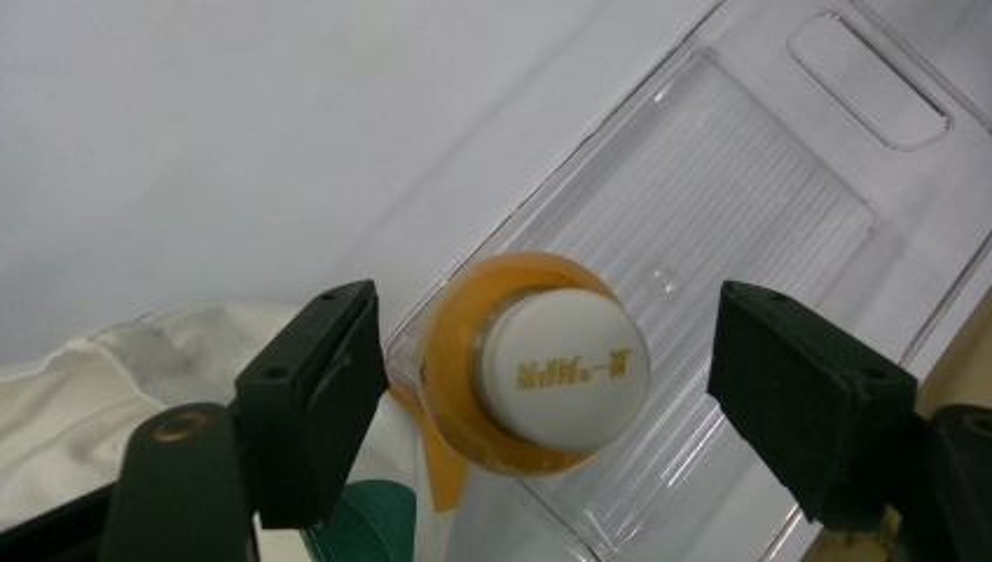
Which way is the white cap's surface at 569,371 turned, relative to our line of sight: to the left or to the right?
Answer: Right.
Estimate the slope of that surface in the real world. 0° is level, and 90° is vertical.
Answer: 3 deg.
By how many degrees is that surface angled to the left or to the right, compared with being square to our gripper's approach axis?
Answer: 7 deg right.
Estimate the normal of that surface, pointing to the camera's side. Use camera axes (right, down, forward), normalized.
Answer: [0.11, -0.09, -0.99]
